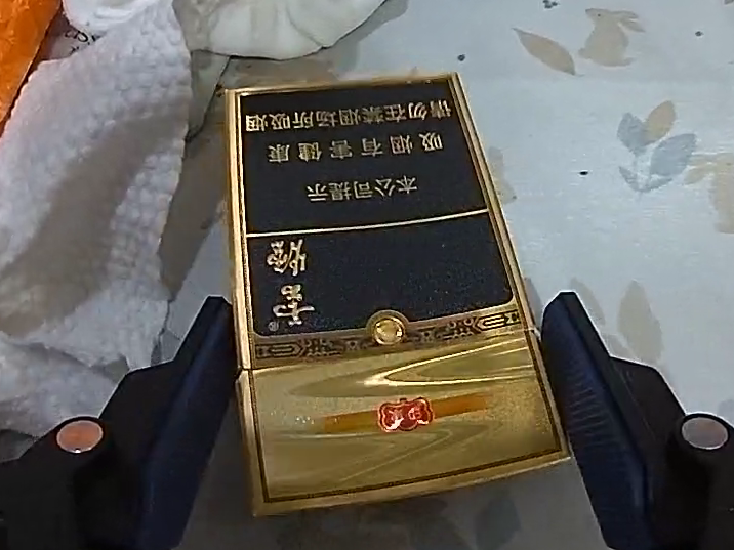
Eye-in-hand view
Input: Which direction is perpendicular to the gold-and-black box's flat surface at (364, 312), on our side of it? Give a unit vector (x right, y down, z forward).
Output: [0.02, -0.40, -0.92]
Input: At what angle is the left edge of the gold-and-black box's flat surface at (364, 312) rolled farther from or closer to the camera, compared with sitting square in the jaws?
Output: Closer to the camera by 3°.
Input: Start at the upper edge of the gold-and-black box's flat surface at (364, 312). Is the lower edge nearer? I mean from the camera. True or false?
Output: True.
